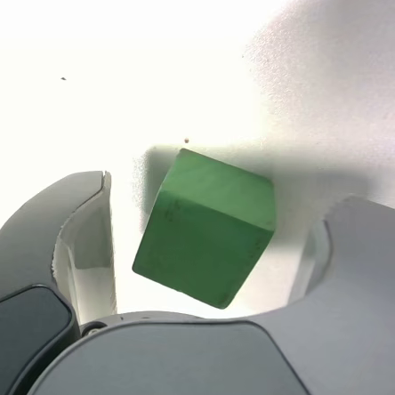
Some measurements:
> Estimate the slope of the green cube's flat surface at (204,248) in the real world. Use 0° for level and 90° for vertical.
4 degrees.
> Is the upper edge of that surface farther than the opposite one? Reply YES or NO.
NO
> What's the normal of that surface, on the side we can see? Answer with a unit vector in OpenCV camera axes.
x=-0.11, y=0.42, z=-0.90
